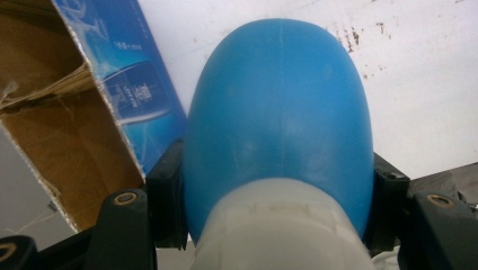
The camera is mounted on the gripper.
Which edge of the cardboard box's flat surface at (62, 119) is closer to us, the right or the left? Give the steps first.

Normal (right, down, forward): [0.93, -0.31, -0.20]
Result: Left

